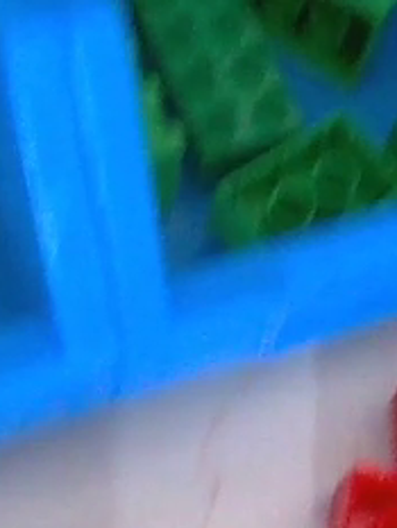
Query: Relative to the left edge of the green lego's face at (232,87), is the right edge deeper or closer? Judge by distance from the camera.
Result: Deeper
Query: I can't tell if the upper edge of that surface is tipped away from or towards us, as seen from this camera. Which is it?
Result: Away from us
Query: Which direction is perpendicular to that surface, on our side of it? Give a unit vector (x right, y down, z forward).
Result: x=0.16, y=-0.46, z=-0.87
